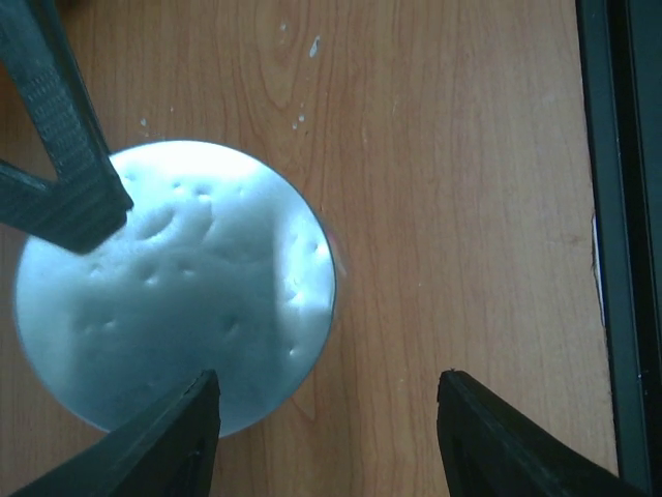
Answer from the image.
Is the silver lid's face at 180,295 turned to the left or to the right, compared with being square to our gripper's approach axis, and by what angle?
14° right

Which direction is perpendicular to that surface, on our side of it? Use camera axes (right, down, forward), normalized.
[0.23, 0.00, -0.97]

